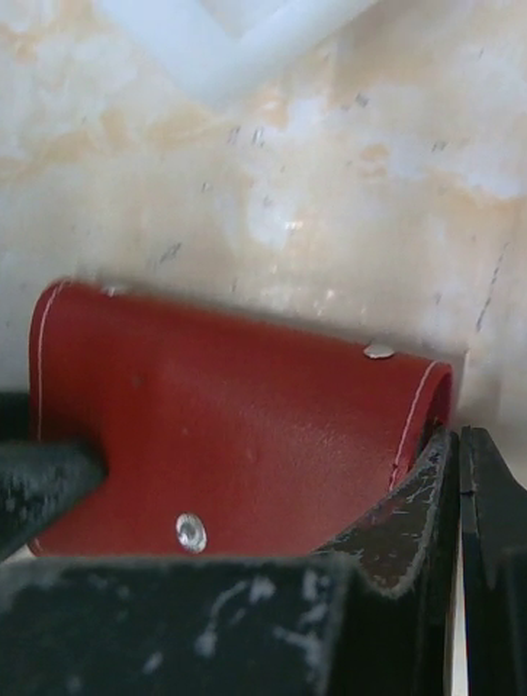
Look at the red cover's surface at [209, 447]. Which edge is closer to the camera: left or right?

The right edge.

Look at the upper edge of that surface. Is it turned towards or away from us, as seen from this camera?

Towards us.

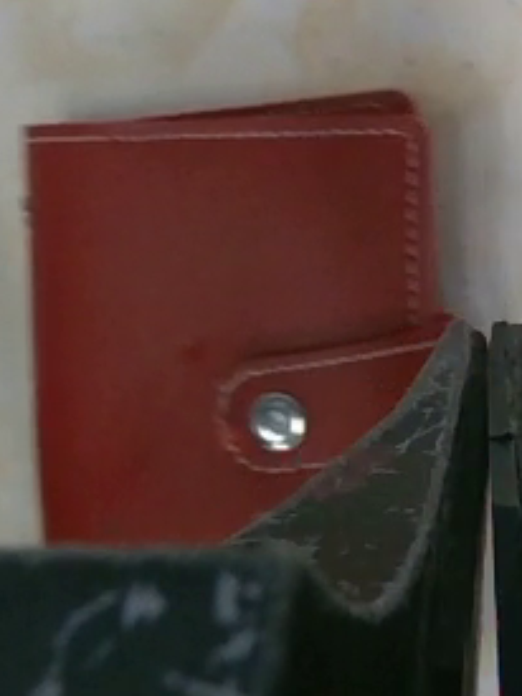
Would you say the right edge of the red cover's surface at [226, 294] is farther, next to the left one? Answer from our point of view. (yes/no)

No.

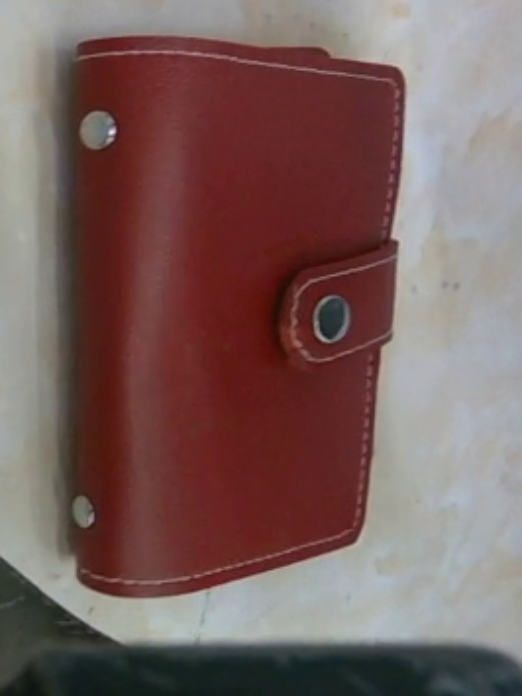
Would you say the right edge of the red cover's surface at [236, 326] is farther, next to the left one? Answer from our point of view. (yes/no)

Yes.

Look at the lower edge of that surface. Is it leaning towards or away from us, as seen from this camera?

Away from us.

